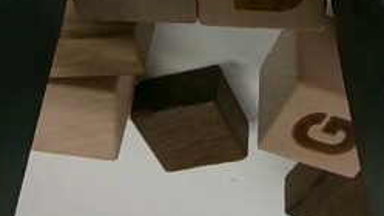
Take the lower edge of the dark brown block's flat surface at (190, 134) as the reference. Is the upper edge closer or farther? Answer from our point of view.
closer
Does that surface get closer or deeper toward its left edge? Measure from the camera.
deeper
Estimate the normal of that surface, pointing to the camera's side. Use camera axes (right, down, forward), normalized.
[-0.12, 0.75, -0.65]
